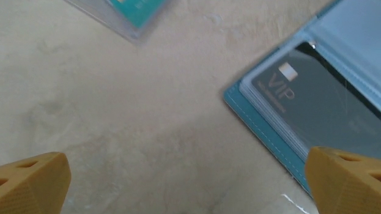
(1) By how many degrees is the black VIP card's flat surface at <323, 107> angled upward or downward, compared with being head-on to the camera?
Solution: 14° upward
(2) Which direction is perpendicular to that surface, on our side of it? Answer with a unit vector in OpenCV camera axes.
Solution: (-0.02, -0.20, -0.98)
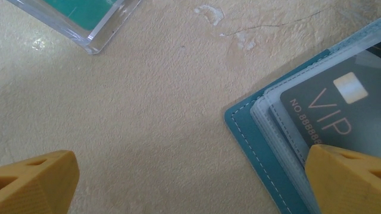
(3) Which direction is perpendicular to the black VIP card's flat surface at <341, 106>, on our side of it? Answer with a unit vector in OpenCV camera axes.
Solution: (-0.18, -0.02, -0.98)
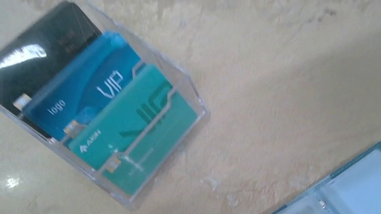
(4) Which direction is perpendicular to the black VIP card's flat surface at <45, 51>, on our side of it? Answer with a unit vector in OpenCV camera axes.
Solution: (0.43, -0.05, -0.90)
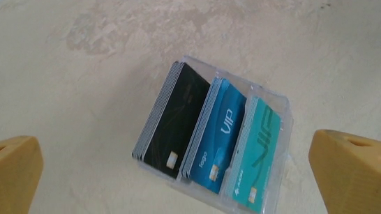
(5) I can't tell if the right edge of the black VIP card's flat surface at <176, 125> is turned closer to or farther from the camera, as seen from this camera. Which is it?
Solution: farther from the camera
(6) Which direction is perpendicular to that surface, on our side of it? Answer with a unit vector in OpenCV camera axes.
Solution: (0.68, 0.04, -0.73)
